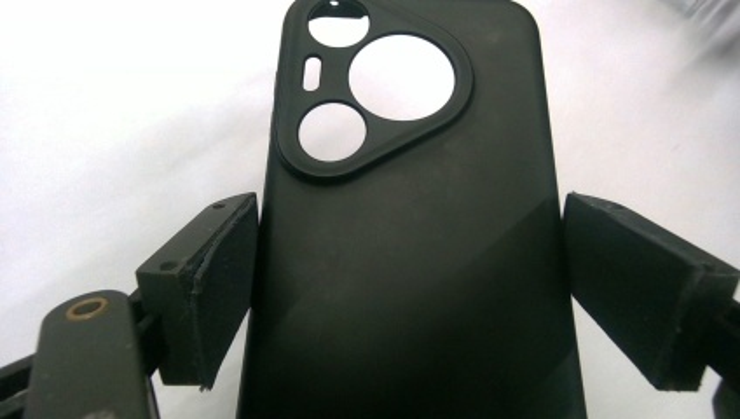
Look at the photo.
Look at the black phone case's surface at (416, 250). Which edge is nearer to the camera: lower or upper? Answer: lower
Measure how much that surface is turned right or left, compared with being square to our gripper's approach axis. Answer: 1° right
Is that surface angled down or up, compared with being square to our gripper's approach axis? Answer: up
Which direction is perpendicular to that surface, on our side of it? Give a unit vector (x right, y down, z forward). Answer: x=0.01, y=-0.28, z=-0.96
